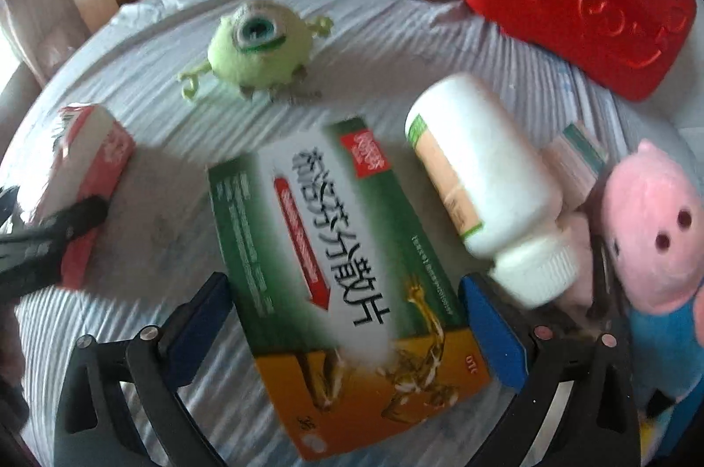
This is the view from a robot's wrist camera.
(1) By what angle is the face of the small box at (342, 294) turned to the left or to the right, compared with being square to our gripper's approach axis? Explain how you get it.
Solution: Normal (right, down, forward): (0.04, -0.30, -0.95)
Fingers: (-0.02, -0.39, 0.92)
Result: Right by 2 degrees.
